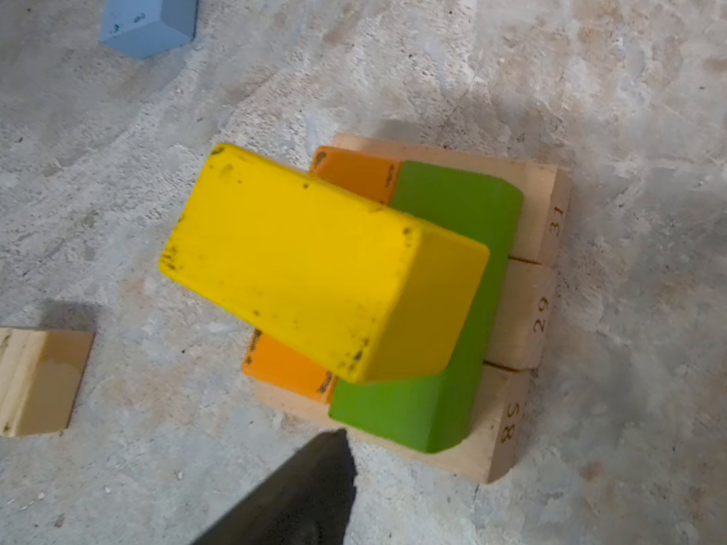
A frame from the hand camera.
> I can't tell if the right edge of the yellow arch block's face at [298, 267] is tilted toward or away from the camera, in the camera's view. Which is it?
toward the camera
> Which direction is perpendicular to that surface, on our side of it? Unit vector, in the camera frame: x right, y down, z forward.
(-0.61, -0.11, -0.78)
